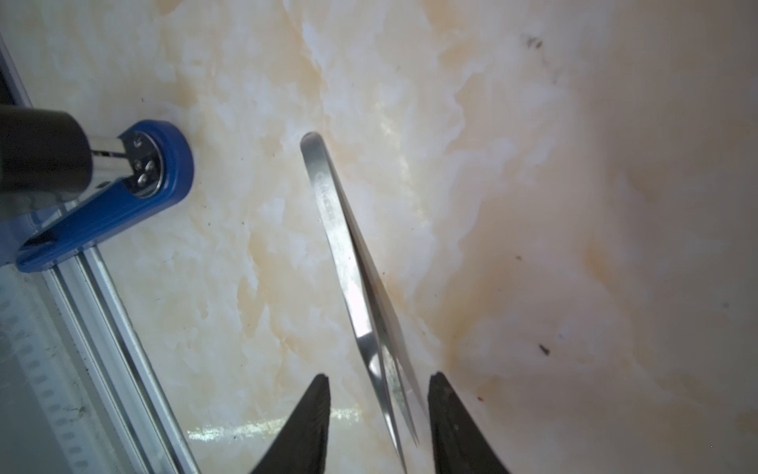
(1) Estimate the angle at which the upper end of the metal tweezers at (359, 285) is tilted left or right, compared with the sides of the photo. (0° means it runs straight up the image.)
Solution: 19 degrees left
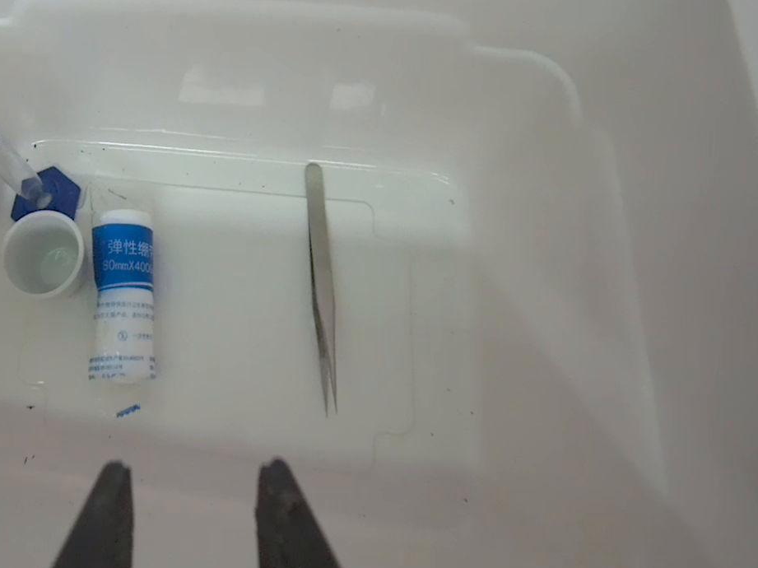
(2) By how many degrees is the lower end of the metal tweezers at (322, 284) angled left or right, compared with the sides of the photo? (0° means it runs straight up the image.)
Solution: 4 degrees right
